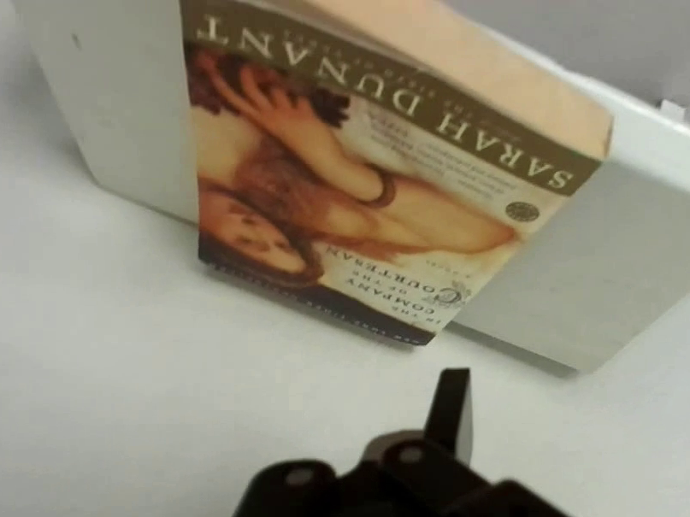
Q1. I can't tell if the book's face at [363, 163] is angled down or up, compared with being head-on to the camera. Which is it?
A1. down

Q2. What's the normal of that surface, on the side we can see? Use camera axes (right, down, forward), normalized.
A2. x=-0.35, y=0.79, z=-0.50

